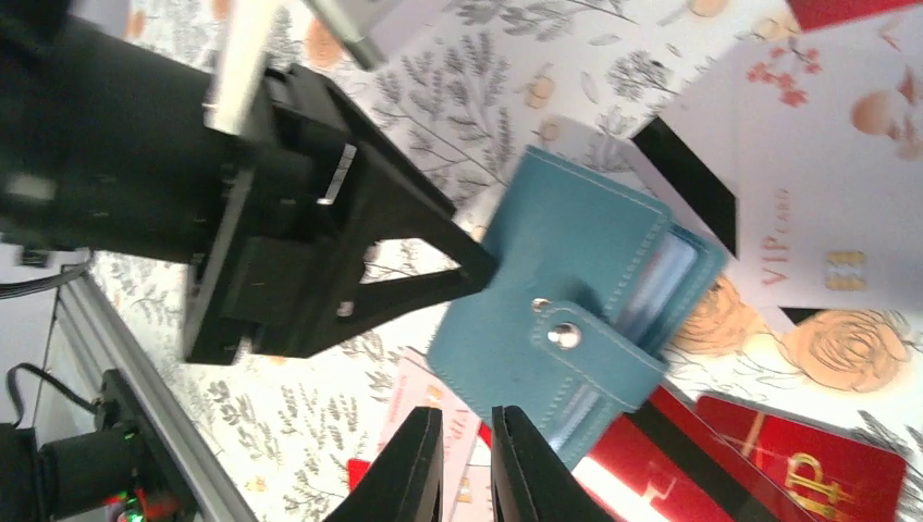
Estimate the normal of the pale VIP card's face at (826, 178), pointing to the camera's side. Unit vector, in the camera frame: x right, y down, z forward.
x=-0.58, y=-0.05, z=-0.81
